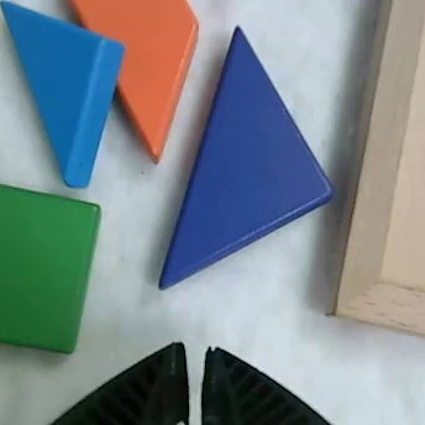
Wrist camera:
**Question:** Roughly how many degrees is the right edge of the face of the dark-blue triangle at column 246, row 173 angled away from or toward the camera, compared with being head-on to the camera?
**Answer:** 7 degrees away

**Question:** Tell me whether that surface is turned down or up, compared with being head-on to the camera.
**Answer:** up

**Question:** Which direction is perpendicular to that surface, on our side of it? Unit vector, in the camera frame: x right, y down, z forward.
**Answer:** [0.05, -0.23, -0.97]

